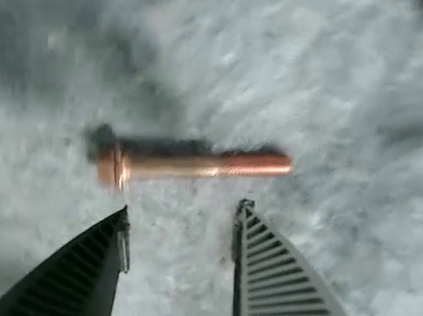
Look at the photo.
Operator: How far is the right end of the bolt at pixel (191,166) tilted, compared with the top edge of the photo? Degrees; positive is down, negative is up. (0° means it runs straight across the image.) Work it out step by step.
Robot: Ends: right (291,163); left (97,169)
Result: -2
